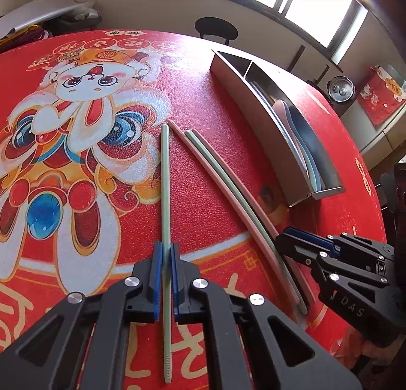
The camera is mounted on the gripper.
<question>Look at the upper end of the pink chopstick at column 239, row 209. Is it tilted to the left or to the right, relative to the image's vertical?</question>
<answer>to the left</answer>
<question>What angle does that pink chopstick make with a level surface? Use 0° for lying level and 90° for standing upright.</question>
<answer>0 degrees</answer>
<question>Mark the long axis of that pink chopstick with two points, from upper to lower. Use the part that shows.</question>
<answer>column 167, row 120 and column 296, row 305</answer>
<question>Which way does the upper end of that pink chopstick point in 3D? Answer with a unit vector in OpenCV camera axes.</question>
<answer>[-0.58, -0.80, 0.17]</answer>
